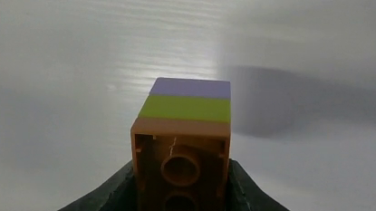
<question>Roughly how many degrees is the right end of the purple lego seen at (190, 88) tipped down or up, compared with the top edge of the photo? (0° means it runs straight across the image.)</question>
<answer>4 degrees down</answer>
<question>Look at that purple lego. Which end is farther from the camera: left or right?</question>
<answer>The left end</answer>
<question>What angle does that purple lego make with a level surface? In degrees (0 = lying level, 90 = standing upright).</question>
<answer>7 degrees</answer>
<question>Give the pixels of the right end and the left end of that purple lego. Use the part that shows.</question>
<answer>(231, 91) and (150, 85)</answer>
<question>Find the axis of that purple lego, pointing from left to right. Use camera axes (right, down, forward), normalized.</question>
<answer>[0.98, 0.08, -0.18]</answer>
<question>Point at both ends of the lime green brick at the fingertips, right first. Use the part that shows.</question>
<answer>(230, 110) and (139, 105)</answer>
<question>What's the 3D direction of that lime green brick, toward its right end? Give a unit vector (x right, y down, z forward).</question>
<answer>[0.99, 0.06, -0.16]</answer>
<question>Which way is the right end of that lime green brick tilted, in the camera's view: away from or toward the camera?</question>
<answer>Toward the camera</answer>
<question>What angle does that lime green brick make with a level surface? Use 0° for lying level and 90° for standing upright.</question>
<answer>8 degrees</answer>
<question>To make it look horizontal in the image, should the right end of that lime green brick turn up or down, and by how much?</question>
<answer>Turn it 3 degrees up</answer>
